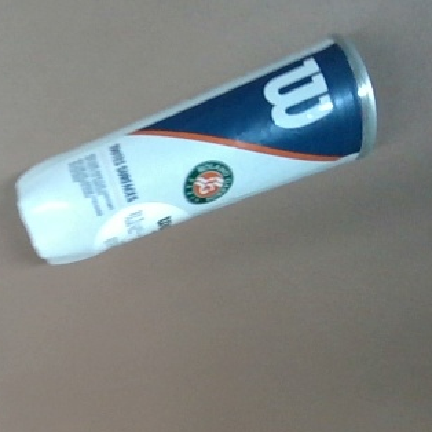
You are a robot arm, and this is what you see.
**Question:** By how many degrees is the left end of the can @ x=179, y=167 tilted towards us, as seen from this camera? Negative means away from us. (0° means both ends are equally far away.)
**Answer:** 4

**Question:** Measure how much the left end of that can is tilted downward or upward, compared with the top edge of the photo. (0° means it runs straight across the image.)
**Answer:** down by 22°

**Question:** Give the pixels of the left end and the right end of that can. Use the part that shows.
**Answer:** x=26, y=230 and x=372, y=88

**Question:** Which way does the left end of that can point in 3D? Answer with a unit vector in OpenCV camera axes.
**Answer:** x=-0.94, y=0.33, z=-0.09

